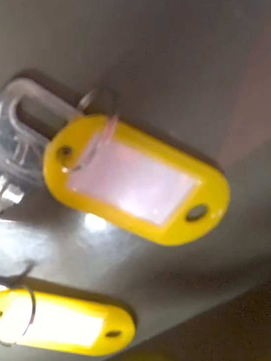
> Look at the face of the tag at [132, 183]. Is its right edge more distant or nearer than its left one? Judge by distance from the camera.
More distant.
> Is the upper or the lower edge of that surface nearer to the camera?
Upper.
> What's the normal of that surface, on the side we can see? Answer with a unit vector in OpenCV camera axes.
[0.30, 0.41, -0.86]
